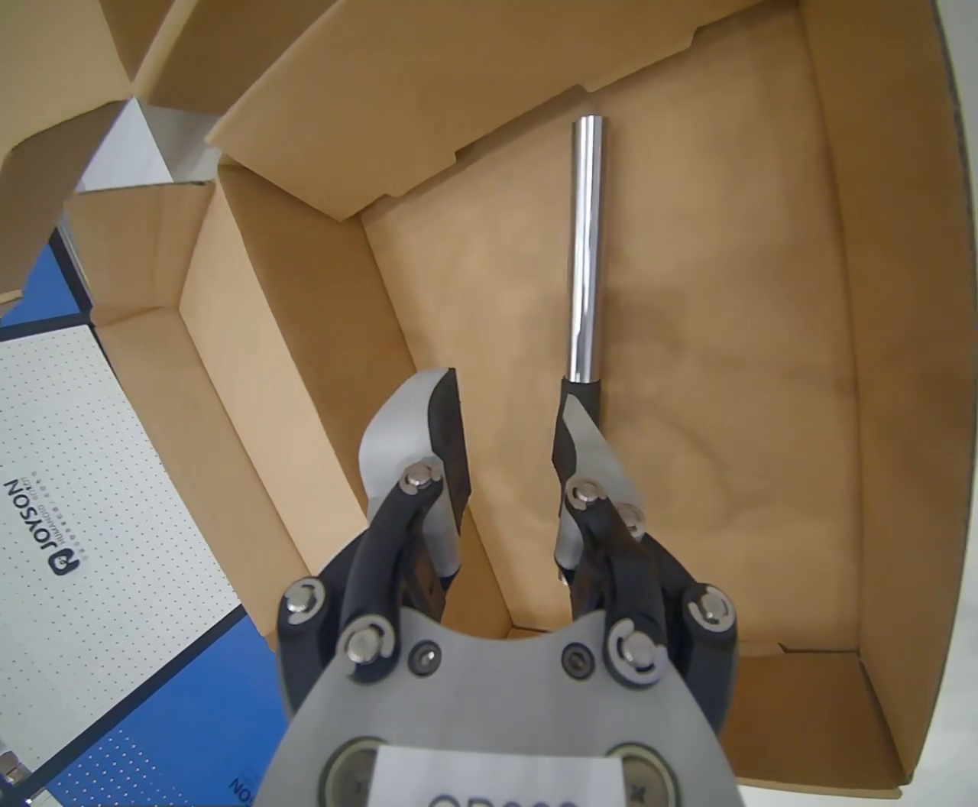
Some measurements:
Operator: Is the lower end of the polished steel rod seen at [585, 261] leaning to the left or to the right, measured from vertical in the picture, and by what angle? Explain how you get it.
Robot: Ends: lower [582, 383]; upper [588, 115]
Result: 1° to the left
